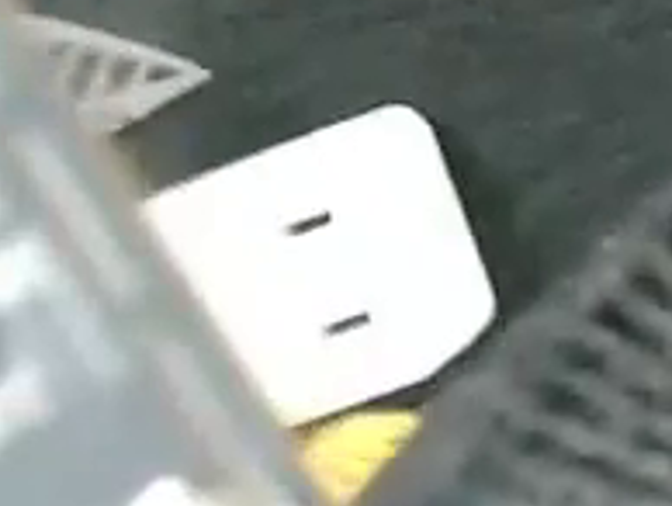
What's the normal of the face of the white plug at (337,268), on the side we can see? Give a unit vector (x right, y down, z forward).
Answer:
x=-0.36, y=0.20, z=-0.91
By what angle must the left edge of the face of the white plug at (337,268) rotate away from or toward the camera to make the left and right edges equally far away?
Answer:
turn it toward the camera by 22 degrees
